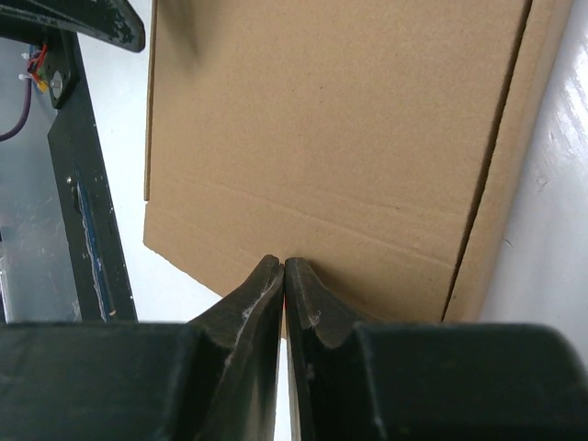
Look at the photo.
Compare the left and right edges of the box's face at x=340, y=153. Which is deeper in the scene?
Left

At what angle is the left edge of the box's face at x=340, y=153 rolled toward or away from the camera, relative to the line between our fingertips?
Away by 42 degrees

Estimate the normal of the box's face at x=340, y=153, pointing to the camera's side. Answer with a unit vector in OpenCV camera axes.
x=-0.66, y=0.08, z=-0.75

